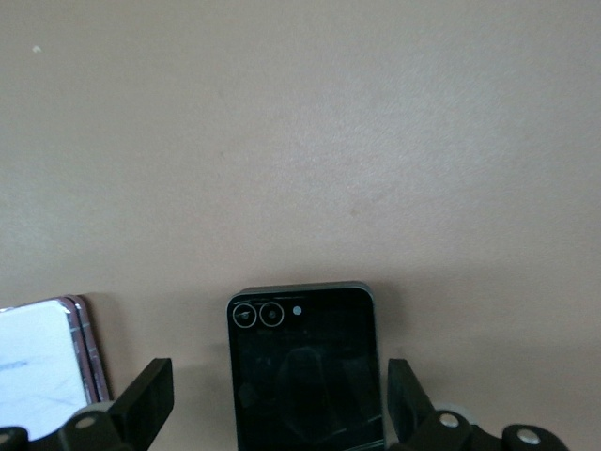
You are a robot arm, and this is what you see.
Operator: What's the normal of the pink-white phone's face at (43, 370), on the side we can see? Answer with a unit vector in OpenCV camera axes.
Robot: x=-0.14, y=0.01, z=-0.99
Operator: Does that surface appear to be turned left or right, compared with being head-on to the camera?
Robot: left
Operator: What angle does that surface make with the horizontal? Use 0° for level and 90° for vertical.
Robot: 0°
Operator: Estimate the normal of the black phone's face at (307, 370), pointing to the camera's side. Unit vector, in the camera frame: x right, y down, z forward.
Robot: x=-0.12, y=0.02, z=-0.99
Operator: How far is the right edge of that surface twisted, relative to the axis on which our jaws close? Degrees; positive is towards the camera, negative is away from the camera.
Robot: 7
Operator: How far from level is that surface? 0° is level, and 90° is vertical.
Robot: 1°
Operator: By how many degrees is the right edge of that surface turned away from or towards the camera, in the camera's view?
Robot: towards by 7°
